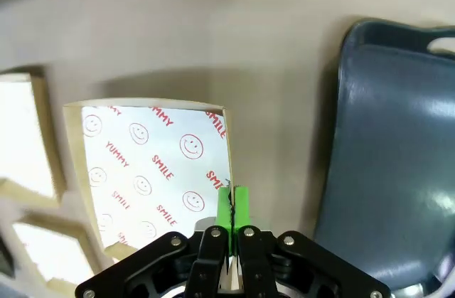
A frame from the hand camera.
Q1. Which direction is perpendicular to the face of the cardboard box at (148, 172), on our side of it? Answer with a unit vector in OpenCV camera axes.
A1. [-0.23, 0.35, -0.91]

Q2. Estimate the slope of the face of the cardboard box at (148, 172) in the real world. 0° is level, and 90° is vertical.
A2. 11 degrees.

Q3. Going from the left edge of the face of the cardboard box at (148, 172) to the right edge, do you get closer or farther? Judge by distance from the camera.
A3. Closer.

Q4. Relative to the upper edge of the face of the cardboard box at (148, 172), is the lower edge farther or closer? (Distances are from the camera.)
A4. Farther.

